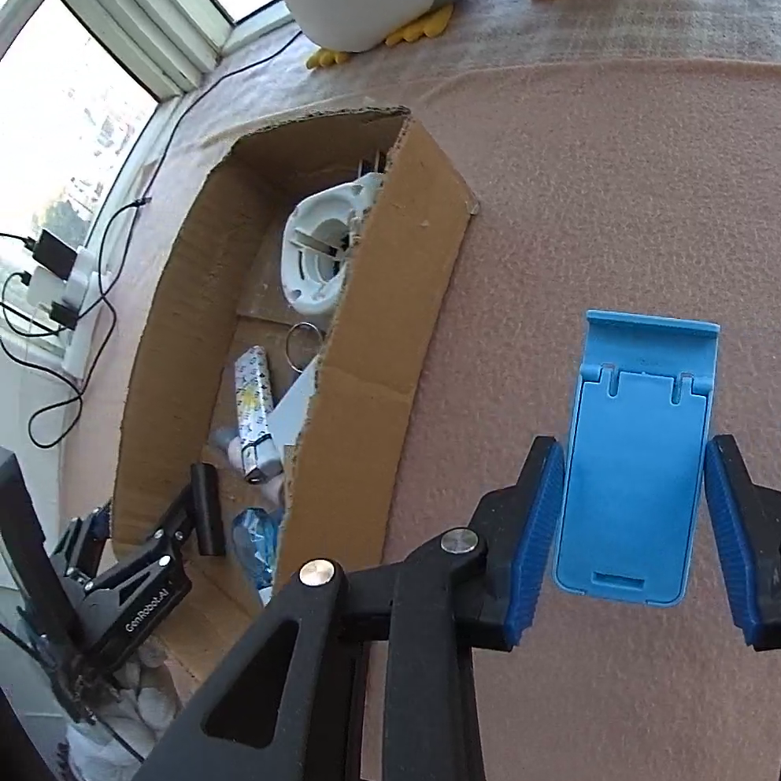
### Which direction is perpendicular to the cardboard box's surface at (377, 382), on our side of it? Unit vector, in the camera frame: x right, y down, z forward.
(0.80, 0.19, -0.57)

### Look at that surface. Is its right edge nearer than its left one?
no

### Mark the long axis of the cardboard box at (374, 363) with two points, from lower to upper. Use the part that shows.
(331, 599) and (456, 136)

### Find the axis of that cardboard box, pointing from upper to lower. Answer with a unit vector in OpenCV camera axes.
(-0.27, 0.96, -0.05)

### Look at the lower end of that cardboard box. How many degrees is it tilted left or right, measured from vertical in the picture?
left by 15°

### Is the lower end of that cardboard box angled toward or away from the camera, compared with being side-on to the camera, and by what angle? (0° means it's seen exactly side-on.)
toward by 7°

